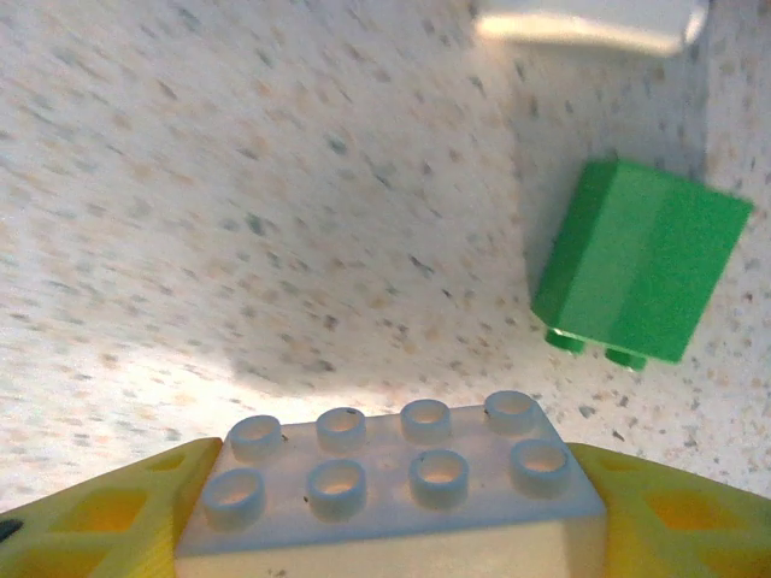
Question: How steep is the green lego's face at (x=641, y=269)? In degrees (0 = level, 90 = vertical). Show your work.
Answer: Normal (right, down, forward): x=0.02, y=0.24, z=-0.97
Up: x=0.02, y=0.24, z=-0.97
Result: 0°

